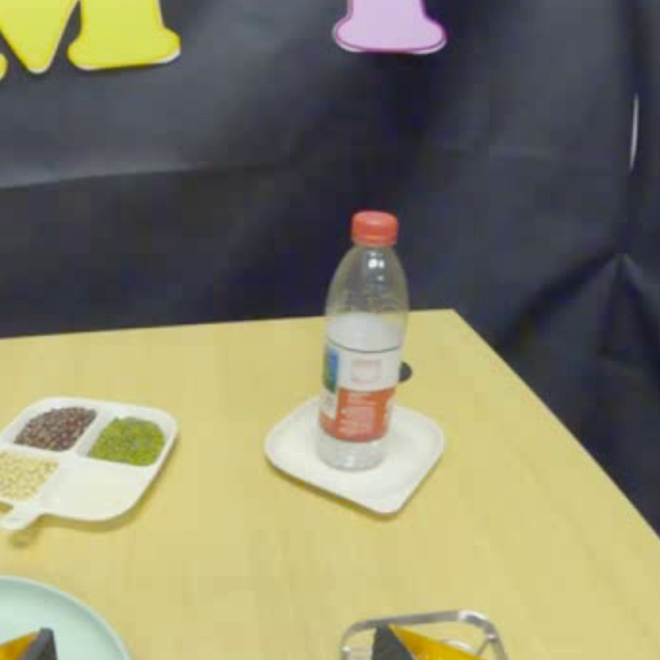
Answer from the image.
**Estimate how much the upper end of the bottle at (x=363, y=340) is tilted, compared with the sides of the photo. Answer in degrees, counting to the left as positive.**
-6

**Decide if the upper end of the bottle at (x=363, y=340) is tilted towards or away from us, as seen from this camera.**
towards us

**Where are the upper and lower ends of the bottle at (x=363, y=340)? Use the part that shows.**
(x=375, y=211) and (x=346, y=469)

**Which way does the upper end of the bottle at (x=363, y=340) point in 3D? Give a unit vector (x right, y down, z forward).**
[0.08, -0.96, -0.27]

